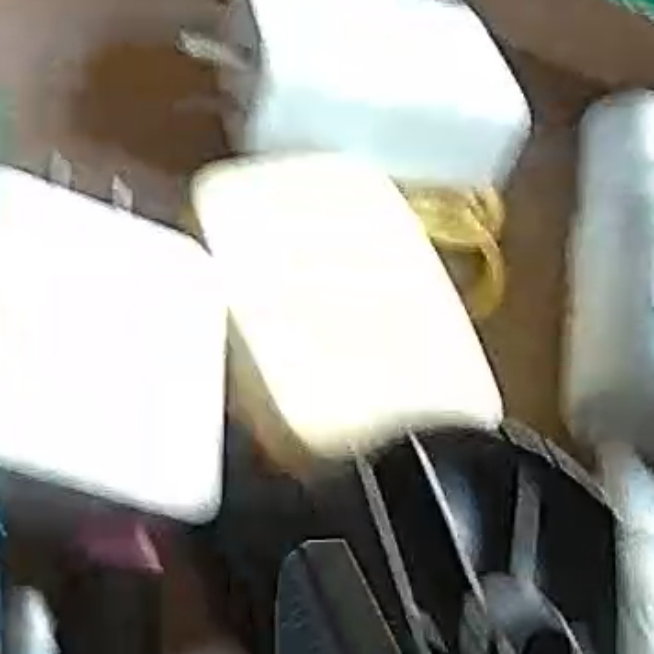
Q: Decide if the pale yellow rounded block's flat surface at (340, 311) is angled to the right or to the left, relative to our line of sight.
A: right
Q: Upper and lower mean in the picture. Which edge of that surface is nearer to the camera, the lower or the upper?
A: lower
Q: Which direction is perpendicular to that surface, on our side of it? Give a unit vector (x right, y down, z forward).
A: (0.25, -0.59, -0.77)
